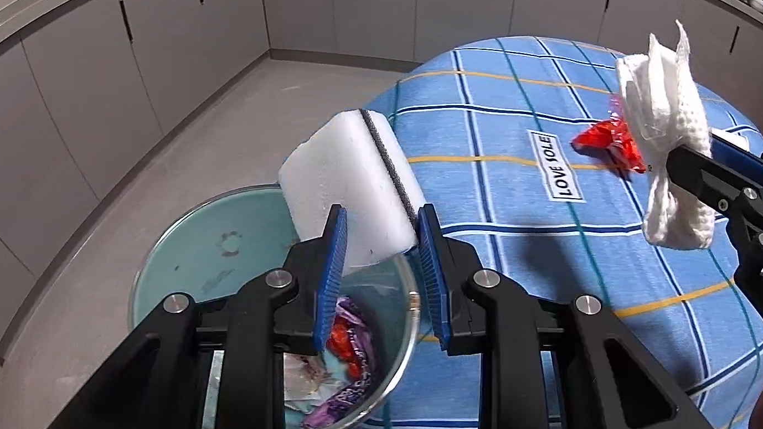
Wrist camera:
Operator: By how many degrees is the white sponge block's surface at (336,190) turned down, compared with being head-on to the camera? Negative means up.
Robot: 8
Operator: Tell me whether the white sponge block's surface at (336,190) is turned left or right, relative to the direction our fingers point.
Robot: Left.
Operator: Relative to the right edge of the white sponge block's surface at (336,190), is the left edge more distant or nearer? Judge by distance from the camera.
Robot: More distant.
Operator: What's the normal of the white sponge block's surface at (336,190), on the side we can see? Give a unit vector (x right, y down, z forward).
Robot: x=-0.62, y=0.15, z=-0.77
